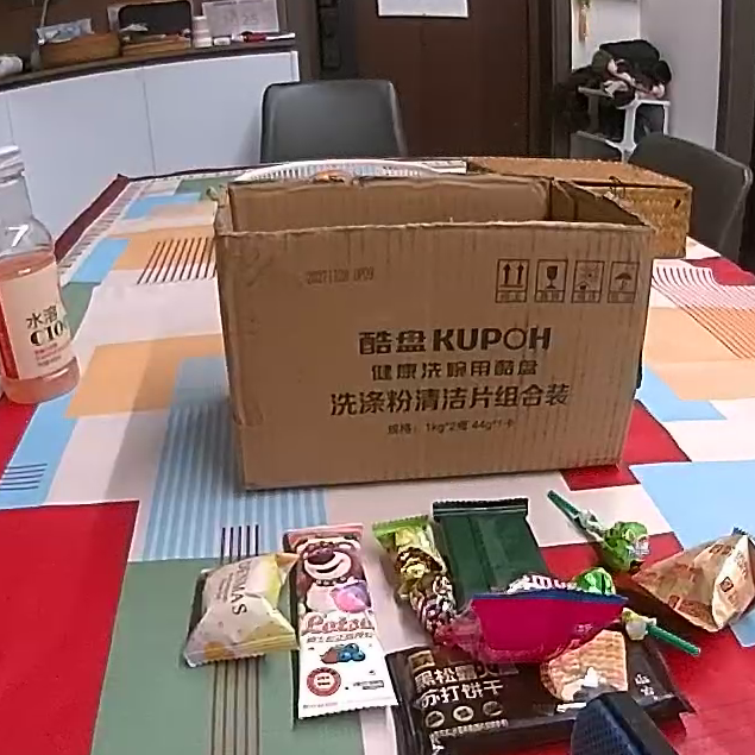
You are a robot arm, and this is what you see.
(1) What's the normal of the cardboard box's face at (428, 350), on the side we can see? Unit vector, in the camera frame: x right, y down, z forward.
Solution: [0.14, 0.44, -0.89]
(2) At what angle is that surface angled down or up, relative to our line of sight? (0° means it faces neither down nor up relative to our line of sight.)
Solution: Down by 25°.
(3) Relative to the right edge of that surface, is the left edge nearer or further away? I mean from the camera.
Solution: Nearer.
